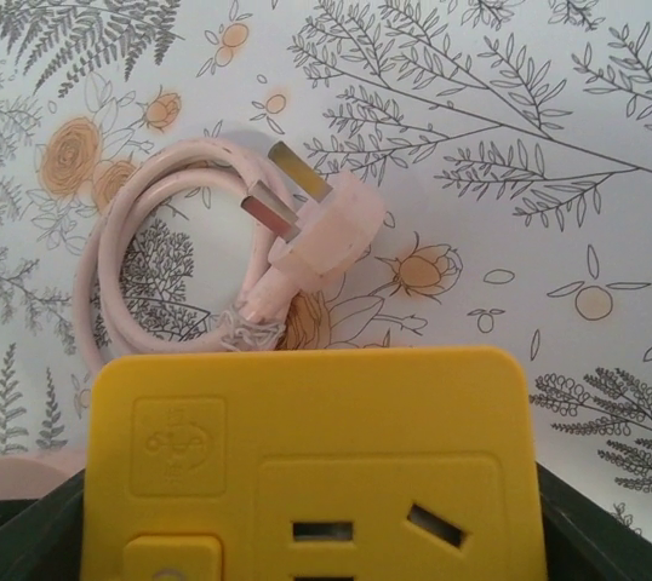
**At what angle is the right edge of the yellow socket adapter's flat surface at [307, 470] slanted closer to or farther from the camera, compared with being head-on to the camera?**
closer by 6°

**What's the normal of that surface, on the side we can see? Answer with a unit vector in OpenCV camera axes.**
[-0.07, -0.10, -0.99]

